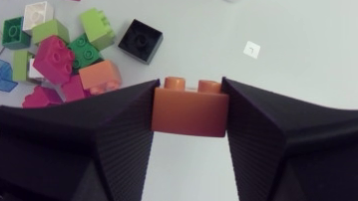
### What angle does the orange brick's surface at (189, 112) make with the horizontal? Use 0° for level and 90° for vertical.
18°

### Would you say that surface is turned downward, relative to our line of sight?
yes

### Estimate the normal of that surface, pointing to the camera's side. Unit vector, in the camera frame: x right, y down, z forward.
x=-0.13, y=0.24, z=-0.96

